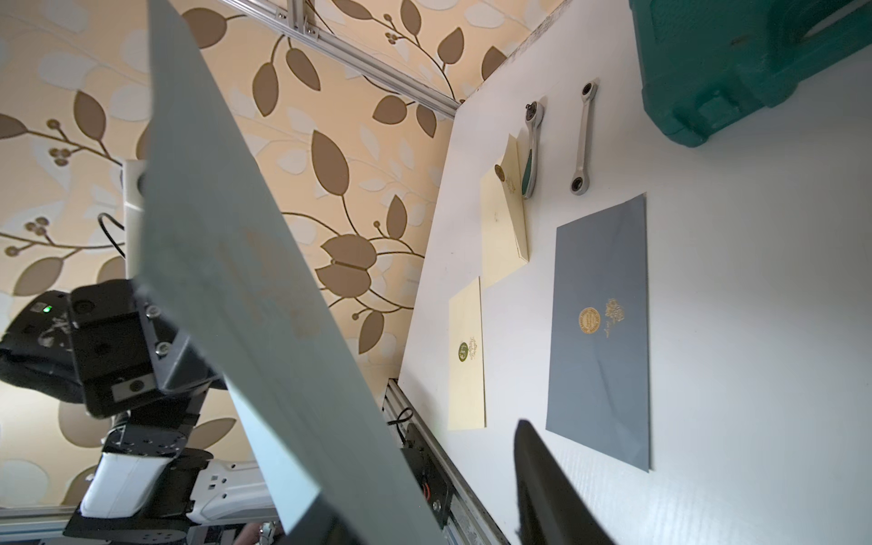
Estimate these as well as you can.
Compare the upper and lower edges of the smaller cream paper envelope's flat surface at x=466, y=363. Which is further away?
Upper
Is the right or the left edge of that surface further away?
Left
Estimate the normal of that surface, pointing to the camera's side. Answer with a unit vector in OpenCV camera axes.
[-0.90, -0.22, -0.37]
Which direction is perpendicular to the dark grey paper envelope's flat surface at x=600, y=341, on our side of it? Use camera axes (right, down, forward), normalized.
[-0.90, -0.22, -0.37]
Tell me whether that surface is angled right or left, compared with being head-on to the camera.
Left
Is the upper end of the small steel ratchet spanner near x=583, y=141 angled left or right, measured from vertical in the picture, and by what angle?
Right by 5°
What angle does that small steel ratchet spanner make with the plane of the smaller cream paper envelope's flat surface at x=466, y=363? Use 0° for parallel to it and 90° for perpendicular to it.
0°
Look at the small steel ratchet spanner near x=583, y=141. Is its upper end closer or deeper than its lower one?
Deeper
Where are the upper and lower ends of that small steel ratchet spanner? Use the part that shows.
x=588, y=81 and x=578, y=195
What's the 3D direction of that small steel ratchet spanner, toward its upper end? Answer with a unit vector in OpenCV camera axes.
[0.17, -0.97, 0.17]
